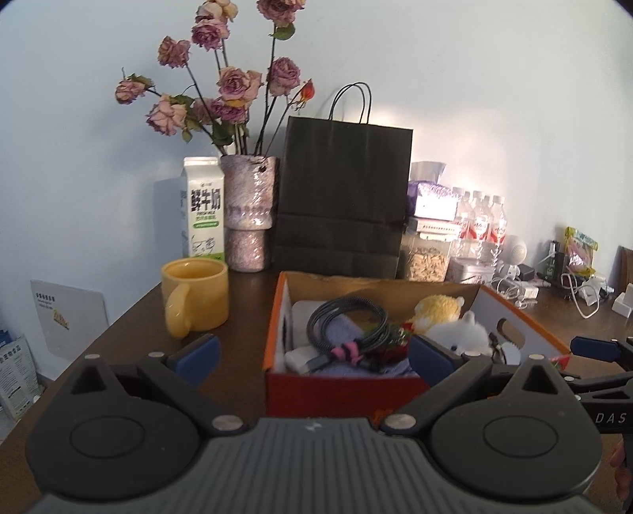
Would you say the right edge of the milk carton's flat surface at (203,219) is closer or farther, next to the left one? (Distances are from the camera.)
Farther.

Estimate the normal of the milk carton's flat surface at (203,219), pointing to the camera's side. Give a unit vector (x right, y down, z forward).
(0.61, 0.24, -0.75)

